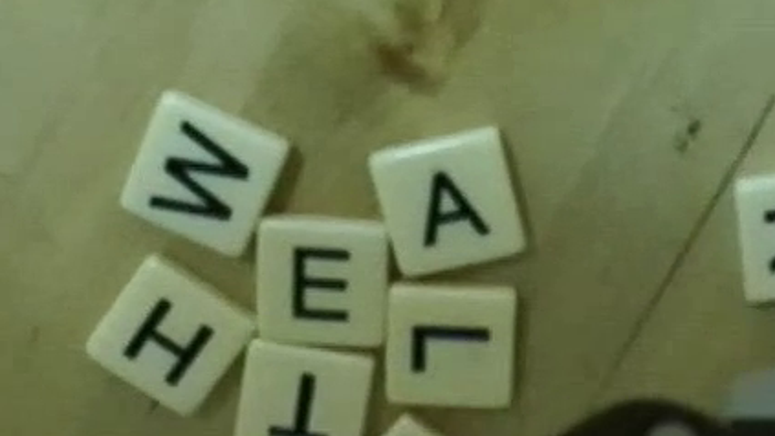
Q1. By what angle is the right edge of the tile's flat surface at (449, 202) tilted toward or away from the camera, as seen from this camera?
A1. 7° toward.

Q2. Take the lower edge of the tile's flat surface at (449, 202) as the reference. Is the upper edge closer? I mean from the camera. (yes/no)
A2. Yes.

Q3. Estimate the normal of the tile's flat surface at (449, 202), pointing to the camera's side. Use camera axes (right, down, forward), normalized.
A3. x=-0.15, y=0.29, z=-0.95

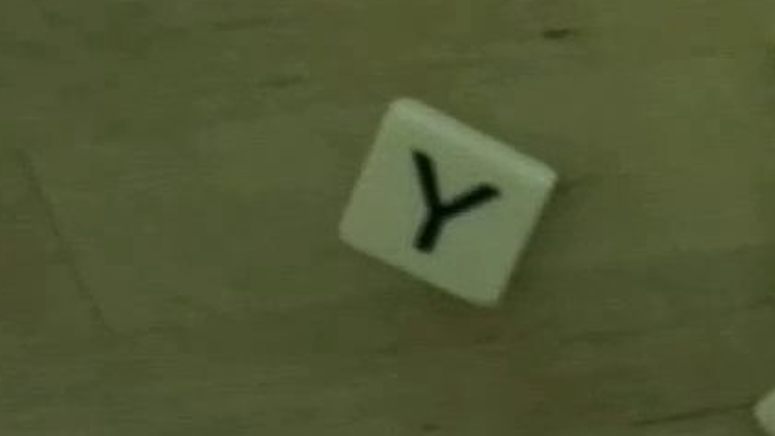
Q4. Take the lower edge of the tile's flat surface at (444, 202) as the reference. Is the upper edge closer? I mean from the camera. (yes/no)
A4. Yes.

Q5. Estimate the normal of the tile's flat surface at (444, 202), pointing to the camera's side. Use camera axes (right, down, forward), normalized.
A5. x=-0.38, y=0.30, z=-0.87

